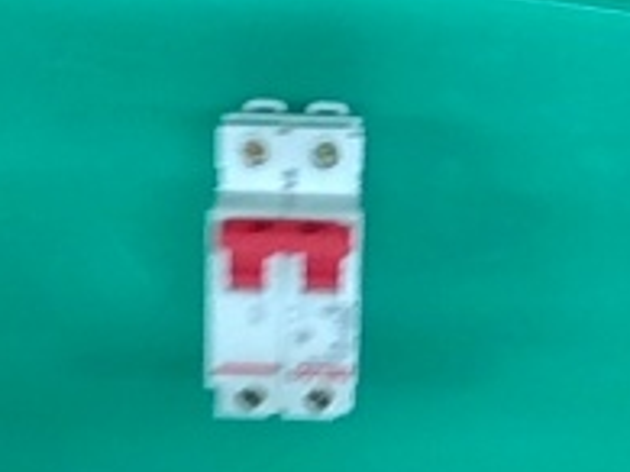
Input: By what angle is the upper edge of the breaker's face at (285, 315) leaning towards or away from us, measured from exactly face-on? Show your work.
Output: Normal (right, down, forward): [0.00, 0.27, -0.96]
Result: towards by 19°
